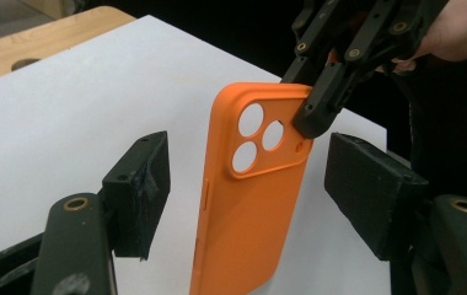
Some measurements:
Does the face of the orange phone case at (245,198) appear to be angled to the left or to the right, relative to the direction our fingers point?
Right
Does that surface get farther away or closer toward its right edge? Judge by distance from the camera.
Farther away
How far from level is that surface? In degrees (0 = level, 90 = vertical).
65°
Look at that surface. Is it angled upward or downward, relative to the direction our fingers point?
Down
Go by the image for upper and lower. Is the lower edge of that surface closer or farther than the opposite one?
Farther
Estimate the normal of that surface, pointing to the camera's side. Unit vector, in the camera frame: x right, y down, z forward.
(0.59, 0.38, -0.72)
